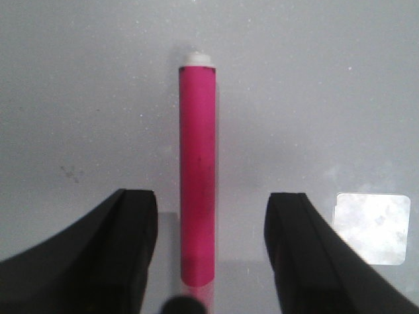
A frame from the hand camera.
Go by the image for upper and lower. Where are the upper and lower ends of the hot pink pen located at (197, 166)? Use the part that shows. (195, 52) and (199, 287)
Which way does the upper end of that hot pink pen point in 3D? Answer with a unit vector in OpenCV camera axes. [-0.01, -0.98, -0.20]
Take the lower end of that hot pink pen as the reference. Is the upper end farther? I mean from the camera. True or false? false
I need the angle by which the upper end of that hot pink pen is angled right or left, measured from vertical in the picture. left by 1°
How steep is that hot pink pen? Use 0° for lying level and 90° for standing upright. 3°
